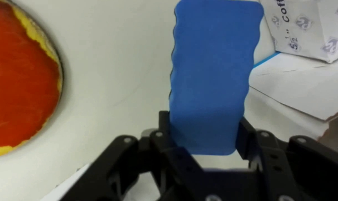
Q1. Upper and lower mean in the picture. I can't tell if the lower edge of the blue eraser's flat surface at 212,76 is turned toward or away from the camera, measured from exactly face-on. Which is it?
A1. Away

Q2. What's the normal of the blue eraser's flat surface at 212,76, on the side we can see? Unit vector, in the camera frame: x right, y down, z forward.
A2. (0.01, 0.33, -0.94)

